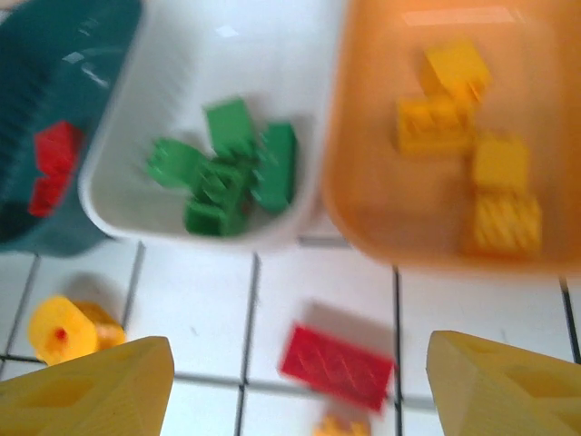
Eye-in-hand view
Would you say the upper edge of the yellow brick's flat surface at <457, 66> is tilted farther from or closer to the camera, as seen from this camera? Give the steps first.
Normal (right, down, forward): [-0.23, -0.35, -0.91]
Result: Farther from the camera
